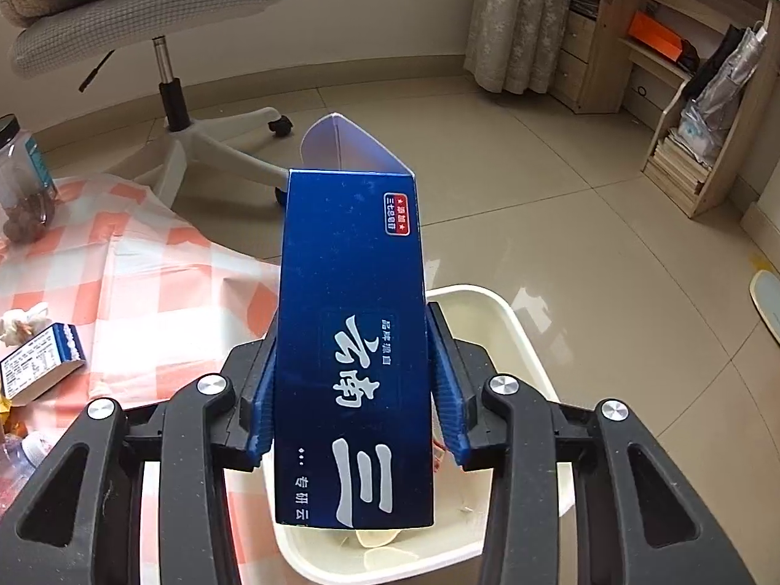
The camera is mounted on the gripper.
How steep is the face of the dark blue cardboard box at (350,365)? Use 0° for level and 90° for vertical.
21°
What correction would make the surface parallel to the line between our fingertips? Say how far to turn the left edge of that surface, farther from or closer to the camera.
turn it 4° farther from the camera
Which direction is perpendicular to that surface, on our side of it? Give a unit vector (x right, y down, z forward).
(0.15, -0.27, -0.95)
